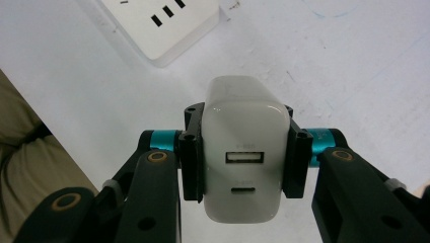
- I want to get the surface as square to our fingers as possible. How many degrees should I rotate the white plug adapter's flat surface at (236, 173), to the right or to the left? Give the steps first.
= Normal (right, down, forward): (-0.01, 0.34, -0.94)
Fingers: (-0.01, -0.31, 0.95)
Result: Turn it 1 deg right.
